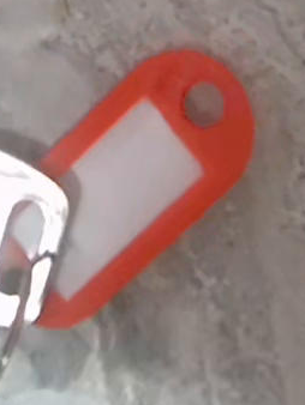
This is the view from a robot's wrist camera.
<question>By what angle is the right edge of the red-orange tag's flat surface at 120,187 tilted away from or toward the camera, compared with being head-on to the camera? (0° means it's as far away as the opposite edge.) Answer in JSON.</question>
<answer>{"direction": "toward", "degrees": 6}</answer>
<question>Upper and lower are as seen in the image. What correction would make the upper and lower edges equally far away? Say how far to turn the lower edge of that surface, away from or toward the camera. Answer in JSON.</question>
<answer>{"turn": "toward", "degrees": 17}</answer>
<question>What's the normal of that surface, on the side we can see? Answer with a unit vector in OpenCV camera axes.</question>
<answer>x=-0.07, y=0.31, z=-0.95</answer>
